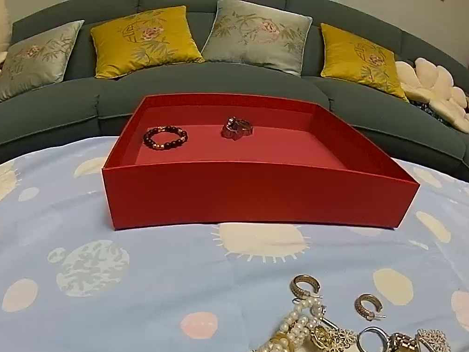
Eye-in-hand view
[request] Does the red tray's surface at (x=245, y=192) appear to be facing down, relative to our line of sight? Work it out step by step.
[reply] Normal (right, down, forward): [0.14, 0.49, -0.86]
Result: Yes.
